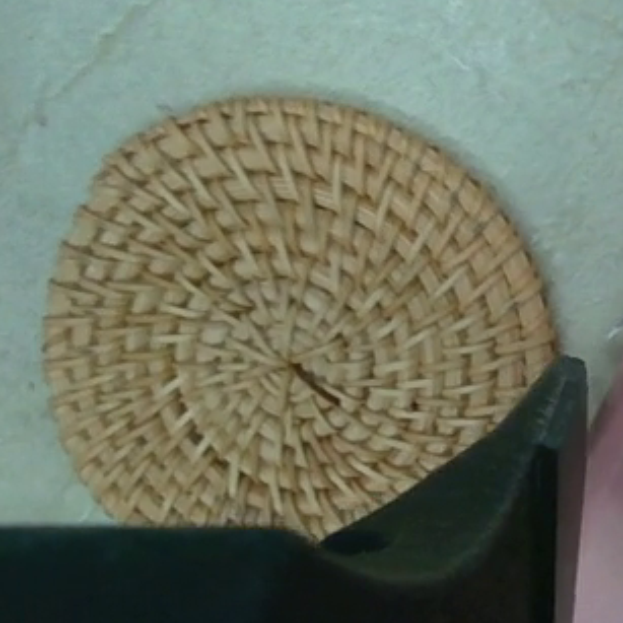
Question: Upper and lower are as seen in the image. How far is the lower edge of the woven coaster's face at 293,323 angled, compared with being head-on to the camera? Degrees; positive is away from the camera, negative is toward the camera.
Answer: 14

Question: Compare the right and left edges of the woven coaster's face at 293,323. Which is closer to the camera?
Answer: The right edge.

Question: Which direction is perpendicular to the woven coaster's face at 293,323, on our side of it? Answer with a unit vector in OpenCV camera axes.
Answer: x=-0.39, y=0.20, z=-0.90

